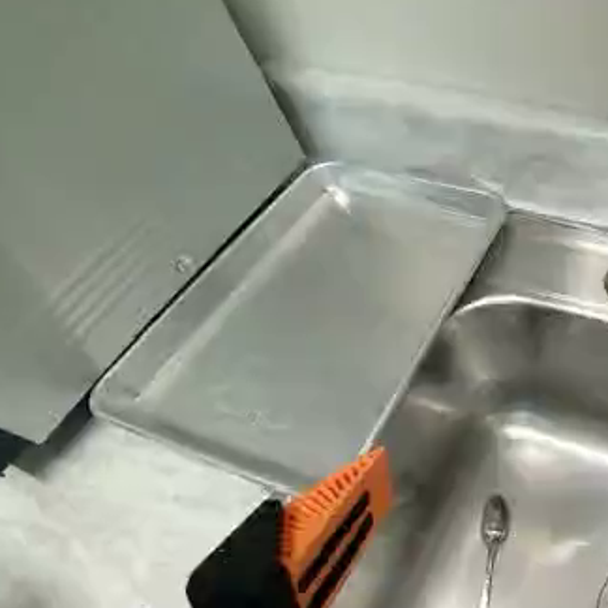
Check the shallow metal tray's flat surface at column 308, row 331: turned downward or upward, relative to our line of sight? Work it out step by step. Normal (right, down, forward): x=-0.44, y=-0.61, z=-0.66
Result: up
